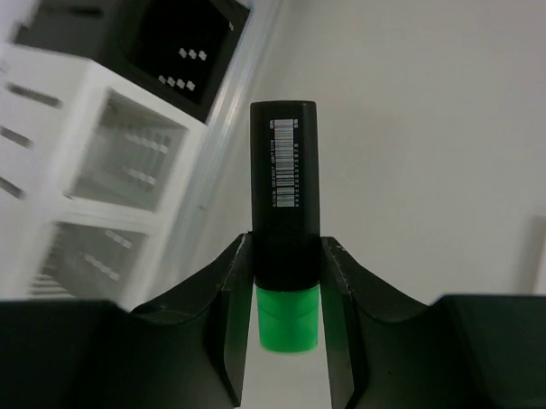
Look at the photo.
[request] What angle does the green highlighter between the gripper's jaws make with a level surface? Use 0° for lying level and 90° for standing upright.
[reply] 13°
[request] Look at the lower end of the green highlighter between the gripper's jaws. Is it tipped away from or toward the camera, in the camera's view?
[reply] away
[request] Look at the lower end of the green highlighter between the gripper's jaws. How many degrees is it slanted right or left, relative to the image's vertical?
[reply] right by 3°
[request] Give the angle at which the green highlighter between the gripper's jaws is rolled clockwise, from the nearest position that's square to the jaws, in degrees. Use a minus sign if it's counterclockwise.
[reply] -3
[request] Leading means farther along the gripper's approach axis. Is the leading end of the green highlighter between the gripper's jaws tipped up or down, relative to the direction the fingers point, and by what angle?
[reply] up by 53°
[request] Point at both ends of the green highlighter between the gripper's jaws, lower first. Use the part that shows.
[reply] (292, 352) and (279, 101)
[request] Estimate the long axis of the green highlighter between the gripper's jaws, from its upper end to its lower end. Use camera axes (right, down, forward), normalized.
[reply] [0.06, 0.97, 0.24]
